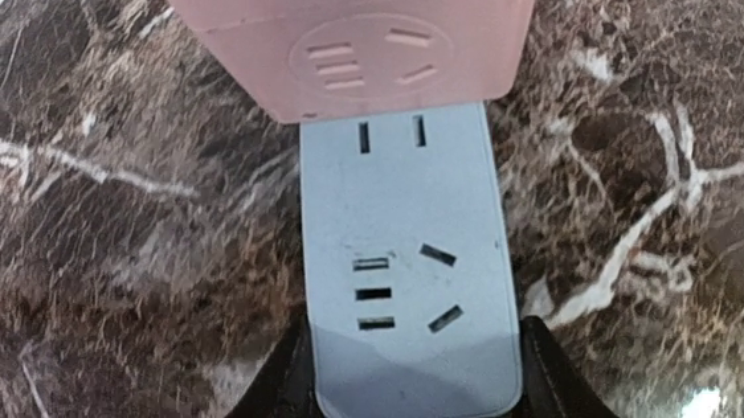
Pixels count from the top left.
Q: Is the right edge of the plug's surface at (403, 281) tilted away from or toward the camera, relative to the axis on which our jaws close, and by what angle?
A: 3 degrees toward.
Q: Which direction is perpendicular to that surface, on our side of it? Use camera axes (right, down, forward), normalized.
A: (-0.17, -0.17, -0.97)
